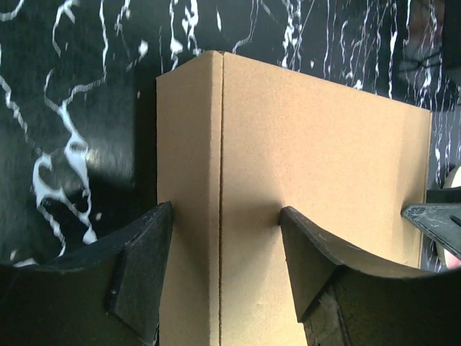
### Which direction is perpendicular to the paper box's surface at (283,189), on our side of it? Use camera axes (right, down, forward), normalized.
x=0.60, y=0.07, z=-0.79

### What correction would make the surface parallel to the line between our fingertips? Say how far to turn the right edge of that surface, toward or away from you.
turn it toward me by 37 degrees

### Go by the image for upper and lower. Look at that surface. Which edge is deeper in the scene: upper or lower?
lower

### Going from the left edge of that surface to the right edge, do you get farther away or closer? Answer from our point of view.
farther away

